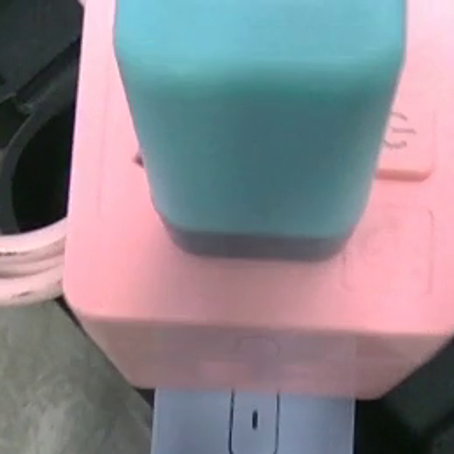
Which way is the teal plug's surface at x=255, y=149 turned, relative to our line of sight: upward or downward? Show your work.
Normal (right, down, forward): [-0.02, 0.91, -0.41]
Result: Down.

